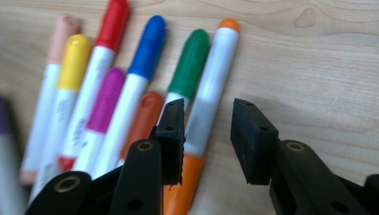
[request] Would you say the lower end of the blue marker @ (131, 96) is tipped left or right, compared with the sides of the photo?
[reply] Left.
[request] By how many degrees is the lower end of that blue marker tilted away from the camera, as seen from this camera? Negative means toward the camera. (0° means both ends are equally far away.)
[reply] -5
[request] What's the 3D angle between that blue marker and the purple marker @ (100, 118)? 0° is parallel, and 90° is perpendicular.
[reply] 3°.
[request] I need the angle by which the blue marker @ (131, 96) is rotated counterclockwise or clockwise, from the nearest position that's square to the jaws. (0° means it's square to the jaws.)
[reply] 21° clockwise.
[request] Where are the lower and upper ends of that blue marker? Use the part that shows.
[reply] (98, 180) and (162, 17)
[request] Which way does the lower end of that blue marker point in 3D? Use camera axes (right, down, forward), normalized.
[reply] x=-0.33, y=0.94, z=-0.13
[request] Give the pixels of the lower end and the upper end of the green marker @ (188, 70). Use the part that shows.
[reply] (174, 108) and (204, 30)
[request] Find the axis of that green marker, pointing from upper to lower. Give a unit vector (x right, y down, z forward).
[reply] x=-0.34, y=0.93, z=-0.15
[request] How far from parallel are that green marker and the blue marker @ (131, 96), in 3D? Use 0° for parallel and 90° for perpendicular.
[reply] 2°.
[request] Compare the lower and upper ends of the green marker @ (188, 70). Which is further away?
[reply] The upper end.
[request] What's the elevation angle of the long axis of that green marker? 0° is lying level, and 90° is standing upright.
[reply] 3°.
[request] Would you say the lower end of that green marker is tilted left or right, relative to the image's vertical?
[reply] Left.
